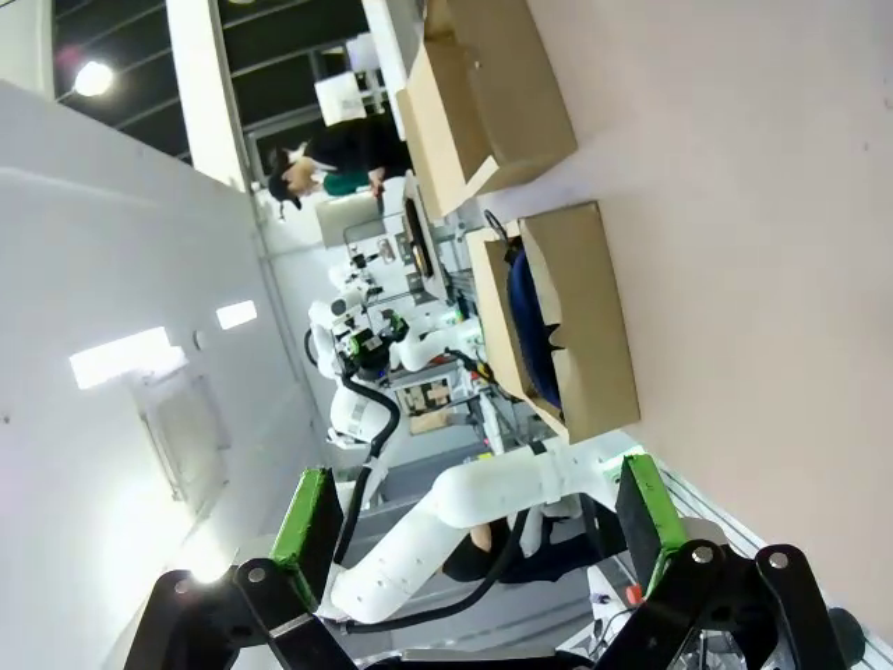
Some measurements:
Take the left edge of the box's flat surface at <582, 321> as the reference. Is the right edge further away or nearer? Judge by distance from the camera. further away
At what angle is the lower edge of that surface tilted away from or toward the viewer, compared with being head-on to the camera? away by 8°
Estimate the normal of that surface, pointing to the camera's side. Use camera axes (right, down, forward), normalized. [0.14, 0.15, -0.98]
